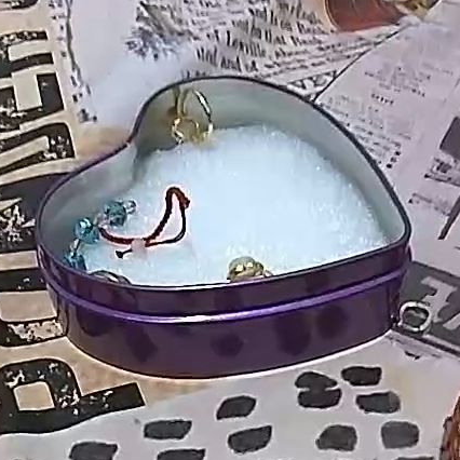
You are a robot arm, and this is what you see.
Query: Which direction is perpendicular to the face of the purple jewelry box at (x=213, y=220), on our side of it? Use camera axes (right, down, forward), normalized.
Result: x=-0.10, y=-0.75, z=-0.65
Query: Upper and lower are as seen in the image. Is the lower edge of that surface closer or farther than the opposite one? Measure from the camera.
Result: closer
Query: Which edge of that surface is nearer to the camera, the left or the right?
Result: right
